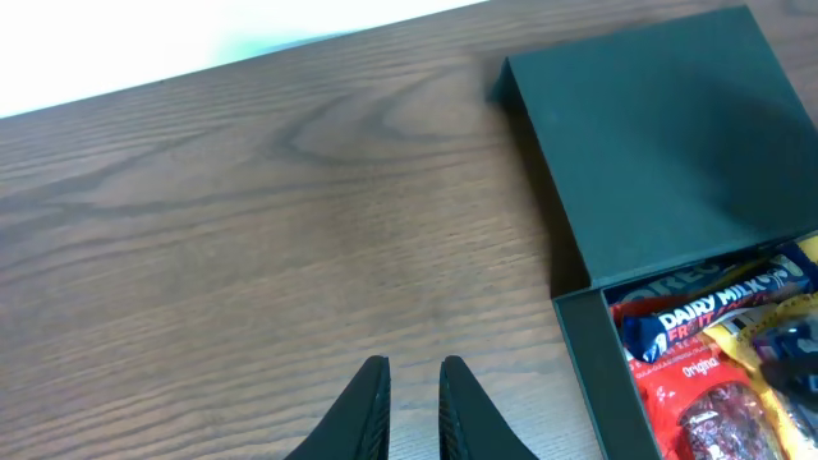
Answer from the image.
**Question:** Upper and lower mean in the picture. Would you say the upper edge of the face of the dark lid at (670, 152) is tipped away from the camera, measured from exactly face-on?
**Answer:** yes

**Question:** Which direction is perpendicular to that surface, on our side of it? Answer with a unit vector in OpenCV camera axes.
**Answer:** (0.01, -0.25, -0.97)

